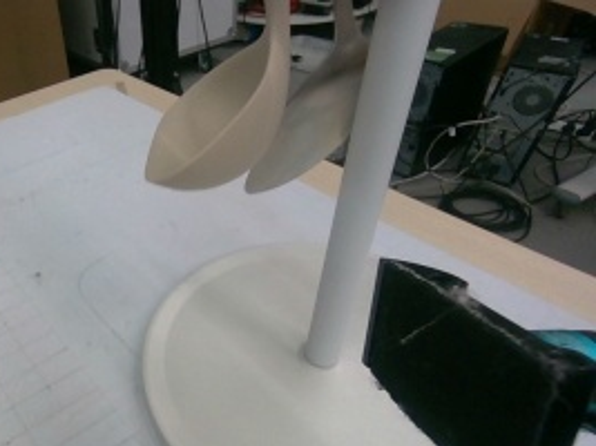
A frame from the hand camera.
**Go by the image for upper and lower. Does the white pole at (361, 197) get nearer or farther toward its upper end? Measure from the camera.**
nearer

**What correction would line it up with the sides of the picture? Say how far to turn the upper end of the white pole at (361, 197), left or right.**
turn it 14° left

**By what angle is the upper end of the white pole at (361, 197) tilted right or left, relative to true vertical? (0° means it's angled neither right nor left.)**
0°

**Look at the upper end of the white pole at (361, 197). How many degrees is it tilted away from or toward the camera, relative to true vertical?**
4° away

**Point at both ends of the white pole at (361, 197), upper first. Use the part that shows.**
(410, 1) and (318, 366)

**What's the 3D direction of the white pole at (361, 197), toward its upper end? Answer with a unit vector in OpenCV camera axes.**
(0.12, -0.84, -0.53)

